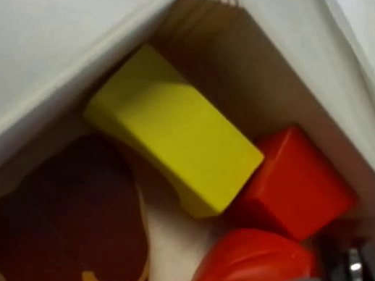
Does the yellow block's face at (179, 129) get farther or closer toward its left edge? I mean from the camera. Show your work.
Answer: Normal (right, down, forward): x=0.29, y=-0.19, z=-0.94
Result: closer
